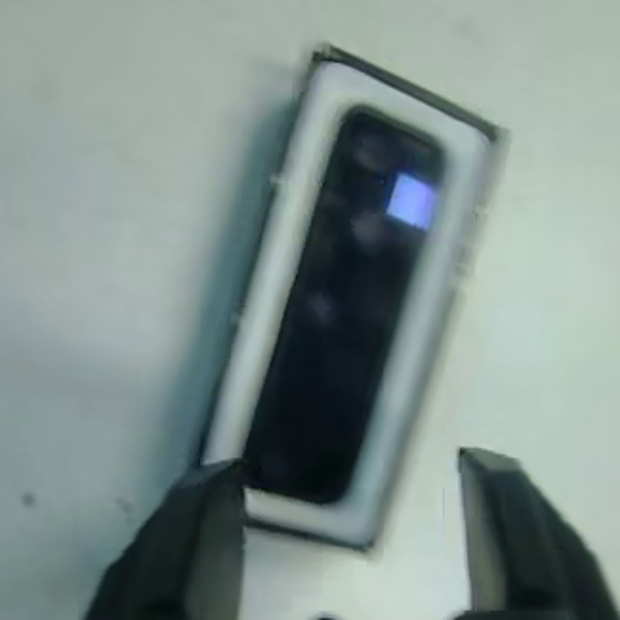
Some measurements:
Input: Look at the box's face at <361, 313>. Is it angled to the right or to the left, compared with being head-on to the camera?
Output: right
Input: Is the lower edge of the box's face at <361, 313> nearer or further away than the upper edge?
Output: nearer
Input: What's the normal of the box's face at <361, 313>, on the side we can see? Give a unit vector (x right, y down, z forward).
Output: (0.17, -0.19, -0.97)
